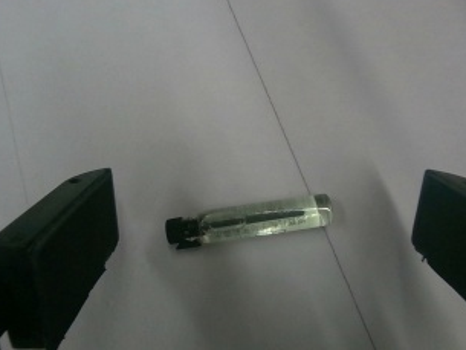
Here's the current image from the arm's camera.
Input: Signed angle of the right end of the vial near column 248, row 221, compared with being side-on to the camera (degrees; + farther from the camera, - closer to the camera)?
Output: 6
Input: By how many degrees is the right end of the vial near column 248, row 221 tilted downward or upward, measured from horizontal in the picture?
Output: 9 degrees up.
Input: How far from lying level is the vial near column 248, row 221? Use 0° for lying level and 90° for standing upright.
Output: 4 degrees.
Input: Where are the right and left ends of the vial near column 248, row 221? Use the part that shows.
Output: column 331, row 208 and column 166, row 234
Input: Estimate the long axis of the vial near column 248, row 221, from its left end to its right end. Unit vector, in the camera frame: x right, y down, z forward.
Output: [0.99, -0.15, 0.07]
